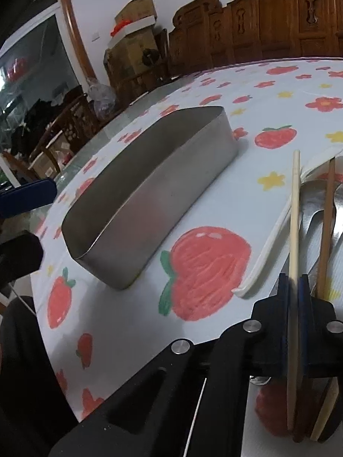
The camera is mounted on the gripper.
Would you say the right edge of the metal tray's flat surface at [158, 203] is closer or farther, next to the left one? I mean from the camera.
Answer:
farther
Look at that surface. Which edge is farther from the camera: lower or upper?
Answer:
the lower edge
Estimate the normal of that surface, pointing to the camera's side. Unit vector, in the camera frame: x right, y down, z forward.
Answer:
x=0.57, y=0.30, z=-0.77
